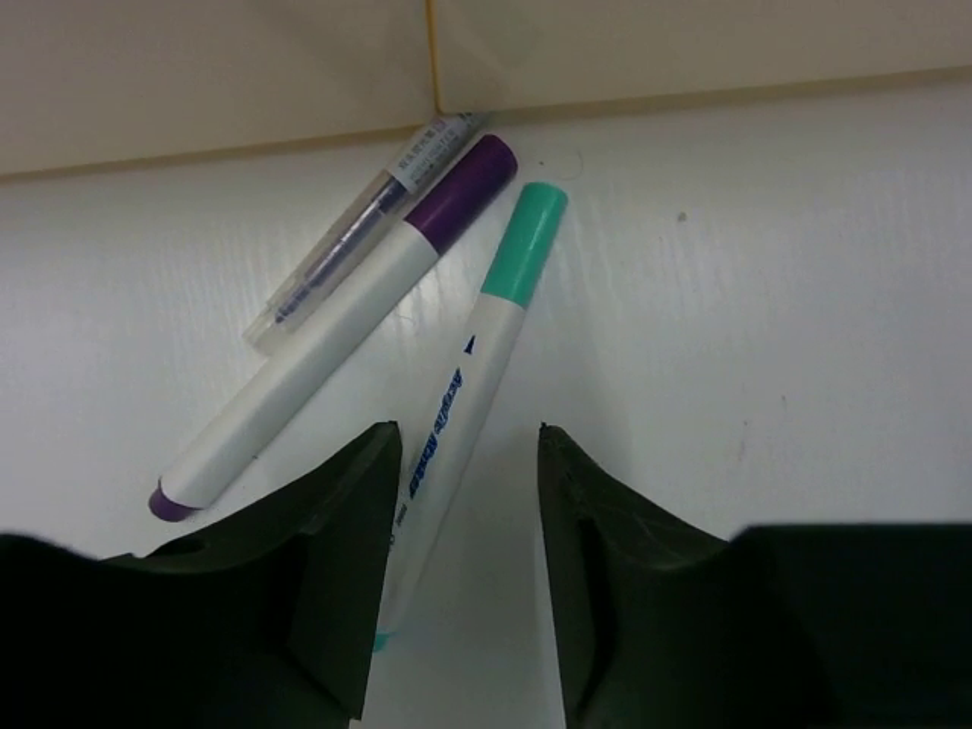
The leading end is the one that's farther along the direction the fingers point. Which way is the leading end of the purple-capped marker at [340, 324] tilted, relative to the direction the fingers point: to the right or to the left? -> to the right
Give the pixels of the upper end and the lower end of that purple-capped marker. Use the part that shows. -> [507, 147] and [159, 518]
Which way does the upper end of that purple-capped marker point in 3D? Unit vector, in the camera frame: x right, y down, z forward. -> [0.69, -0.73, -0.02]
